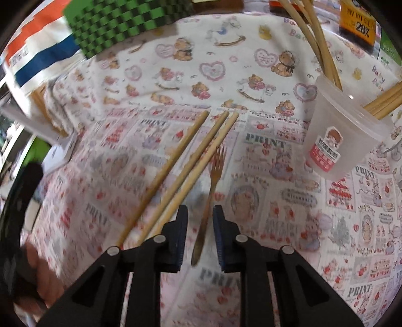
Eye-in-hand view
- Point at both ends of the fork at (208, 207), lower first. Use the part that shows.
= (193, 266) and (221, 147)
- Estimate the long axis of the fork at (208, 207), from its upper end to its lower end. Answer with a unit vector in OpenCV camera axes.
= [-0.24, 0.82, -0.51]
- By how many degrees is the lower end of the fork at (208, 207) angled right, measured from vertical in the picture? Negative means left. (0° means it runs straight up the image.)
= -14
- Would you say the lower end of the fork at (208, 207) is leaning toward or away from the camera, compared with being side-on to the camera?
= toward
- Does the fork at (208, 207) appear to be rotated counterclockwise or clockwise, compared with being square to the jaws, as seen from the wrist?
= clockwise
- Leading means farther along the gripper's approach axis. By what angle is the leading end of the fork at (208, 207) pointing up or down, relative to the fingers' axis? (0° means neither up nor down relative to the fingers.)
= 46° up
